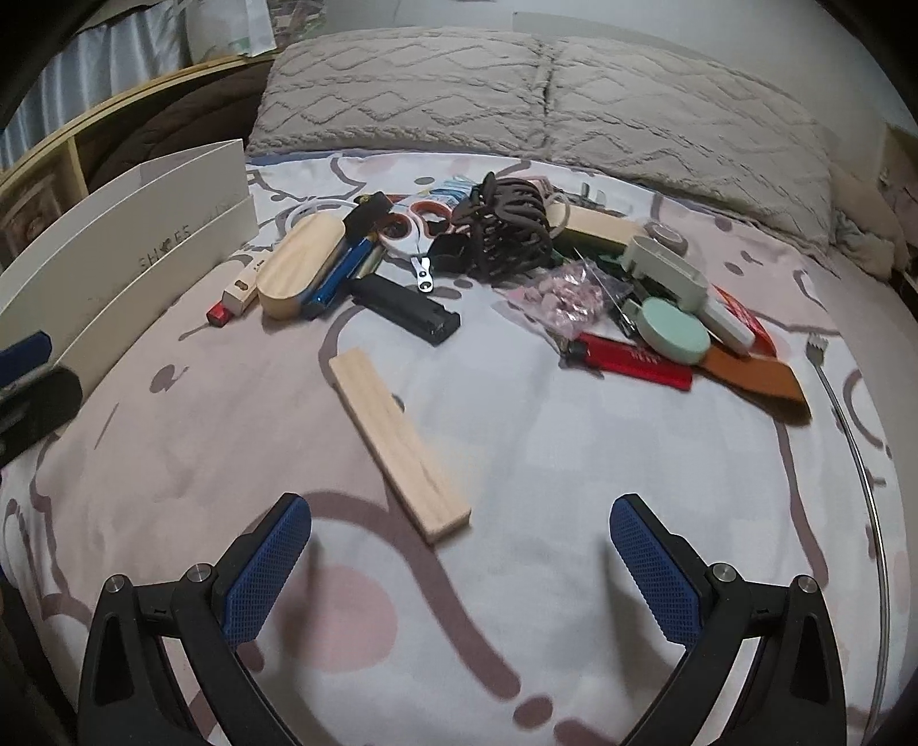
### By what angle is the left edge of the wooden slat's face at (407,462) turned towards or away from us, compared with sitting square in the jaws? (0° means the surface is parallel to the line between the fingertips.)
towards by 3 deg

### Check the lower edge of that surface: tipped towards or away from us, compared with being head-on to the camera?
towards

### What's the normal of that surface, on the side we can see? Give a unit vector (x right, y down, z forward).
(0.04, -0.66, -0.75)

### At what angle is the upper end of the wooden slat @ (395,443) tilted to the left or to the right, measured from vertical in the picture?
left by 32 deg

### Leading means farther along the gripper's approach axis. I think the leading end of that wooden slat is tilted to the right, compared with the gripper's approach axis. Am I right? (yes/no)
no

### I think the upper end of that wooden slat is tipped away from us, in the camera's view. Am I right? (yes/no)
yes

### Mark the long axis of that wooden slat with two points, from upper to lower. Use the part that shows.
(342,352) and (453,532)

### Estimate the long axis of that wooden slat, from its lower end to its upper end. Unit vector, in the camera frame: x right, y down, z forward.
(-0.55, -0.64, 0.54)

